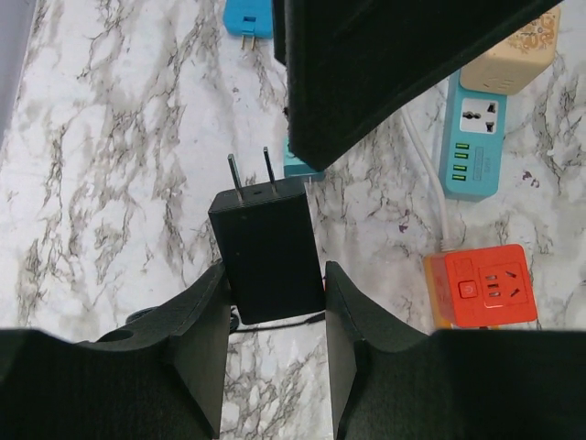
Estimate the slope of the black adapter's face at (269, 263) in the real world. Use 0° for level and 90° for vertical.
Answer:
27 degrees
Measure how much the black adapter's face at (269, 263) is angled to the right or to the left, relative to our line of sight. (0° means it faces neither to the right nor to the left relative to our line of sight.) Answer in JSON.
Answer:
{"direction": "left", "degrees": 4}
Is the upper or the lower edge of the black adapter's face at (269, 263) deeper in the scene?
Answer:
The lower edge
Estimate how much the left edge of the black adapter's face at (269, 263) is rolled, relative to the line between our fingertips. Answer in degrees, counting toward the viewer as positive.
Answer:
0
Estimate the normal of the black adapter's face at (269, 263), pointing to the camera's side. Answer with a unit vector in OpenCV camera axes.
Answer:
(0.00, 0.33, -0.94)
